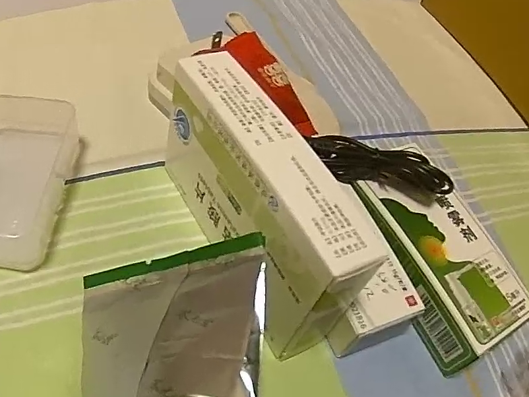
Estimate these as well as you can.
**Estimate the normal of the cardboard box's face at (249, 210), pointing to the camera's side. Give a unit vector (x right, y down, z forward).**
(-0.84, 0.25, -0.49)

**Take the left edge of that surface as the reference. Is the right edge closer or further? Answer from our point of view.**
Closer.

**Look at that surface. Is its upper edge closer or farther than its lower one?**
Closer.

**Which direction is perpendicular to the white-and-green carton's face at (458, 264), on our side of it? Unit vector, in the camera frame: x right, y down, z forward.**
(0.20, -0.62, -0.76)

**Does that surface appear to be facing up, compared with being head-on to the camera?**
Yes.

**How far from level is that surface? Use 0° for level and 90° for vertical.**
2 degrees.

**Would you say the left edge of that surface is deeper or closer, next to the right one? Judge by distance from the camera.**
Closer.

